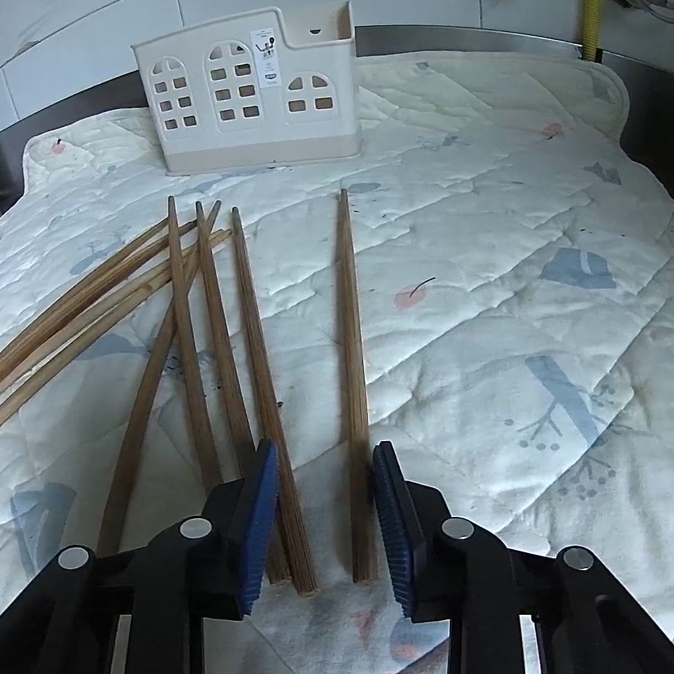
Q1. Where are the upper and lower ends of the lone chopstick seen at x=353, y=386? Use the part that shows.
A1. x=338, y=189 and x=363, y=582

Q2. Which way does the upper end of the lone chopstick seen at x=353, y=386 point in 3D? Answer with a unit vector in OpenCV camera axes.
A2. [-0.03, -0.71, 0.71]

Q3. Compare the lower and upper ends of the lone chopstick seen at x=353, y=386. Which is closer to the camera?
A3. Lower

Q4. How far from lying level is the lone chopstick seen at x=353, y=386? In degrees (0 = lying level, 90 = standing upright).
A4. 0°

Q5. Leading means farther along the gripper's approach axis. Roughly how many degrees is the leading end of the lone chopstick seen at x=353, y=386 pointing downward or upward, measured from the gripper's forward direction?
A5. 32° up

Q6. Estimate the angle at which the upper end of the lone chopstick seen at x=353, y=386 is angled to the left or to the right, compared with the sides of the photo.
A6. 4° left

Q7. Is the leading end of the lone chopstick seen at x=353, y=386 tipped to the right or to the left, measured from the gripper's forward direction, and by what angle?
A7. 0°

